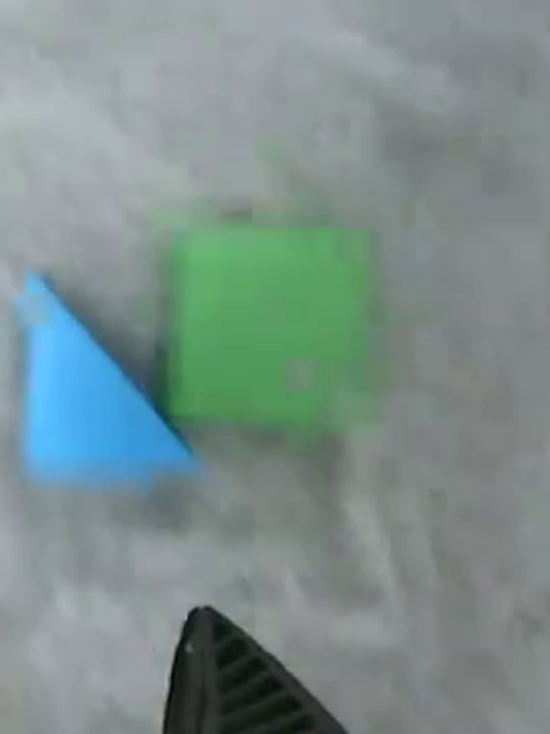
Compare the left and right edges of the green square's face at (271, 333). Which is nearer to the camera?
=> the left edge
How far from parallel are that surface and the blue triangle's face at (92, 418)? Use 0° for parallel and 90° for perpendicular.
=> 6°
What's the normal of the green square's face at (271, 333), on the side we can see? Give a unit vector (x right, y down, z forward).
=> x=0.31, y=0.03, z=-0.95
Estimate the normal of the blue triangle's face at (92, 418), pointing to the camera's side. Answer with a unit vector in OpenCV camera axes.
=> x=0.30, y=0.13, z=-0.95
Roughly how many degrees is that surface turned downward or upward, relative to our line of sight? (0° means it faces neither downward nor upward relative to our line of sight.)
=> downward by 10°
